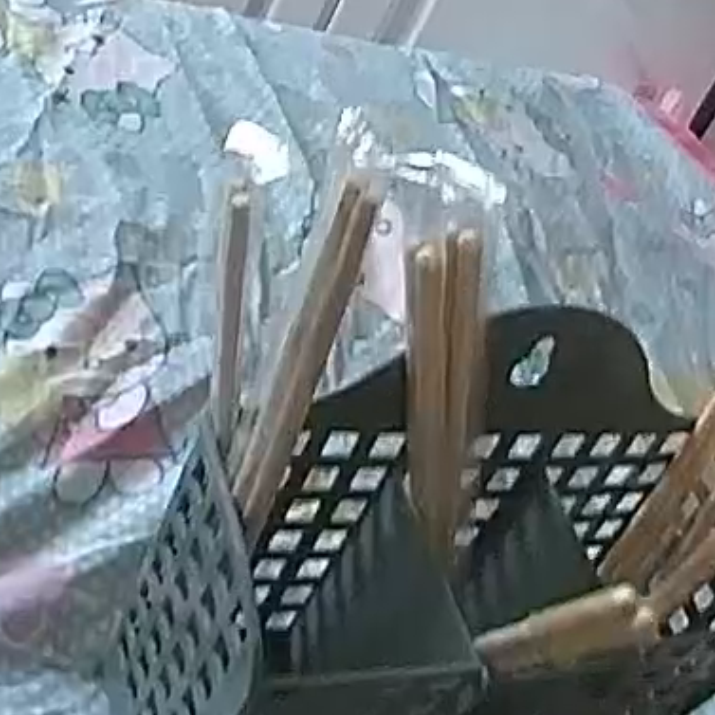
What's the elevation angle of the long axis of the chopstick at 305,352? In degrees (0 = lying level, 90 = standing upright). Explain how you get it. Ends: lower 244,527; upper 364,175
Axis, upper to lower (right, down, forward): (-0.27, 0.73, 0.63)
Up: (0.39, -0.66, -0.64)
Result: 82°
